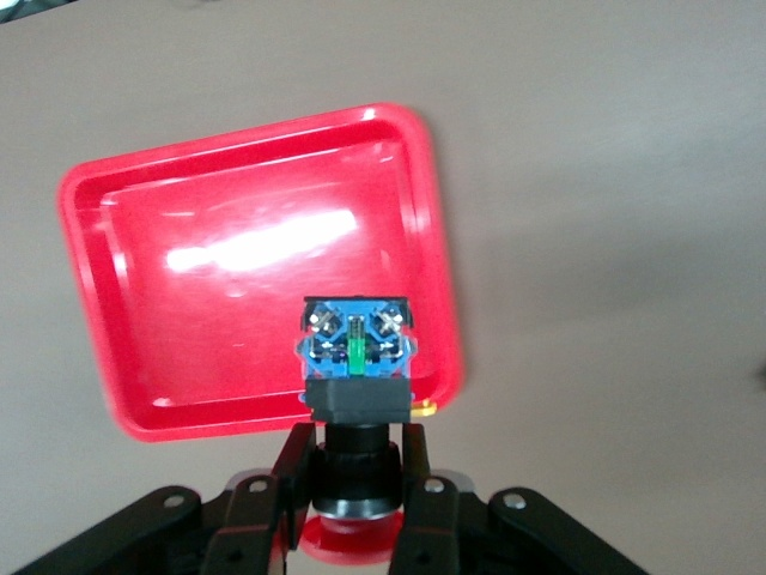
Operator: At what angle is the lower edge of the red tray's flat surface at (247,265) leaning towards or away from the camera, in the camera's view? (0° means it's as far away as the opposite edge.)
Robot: 7 degrees away.
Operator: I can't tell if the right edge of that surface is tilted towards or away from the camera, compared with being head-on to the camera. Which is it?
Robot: Towards.
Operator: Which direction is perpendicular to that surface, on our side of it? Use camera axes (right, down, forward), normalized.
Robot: (-0.11, 0.16, -0.98)
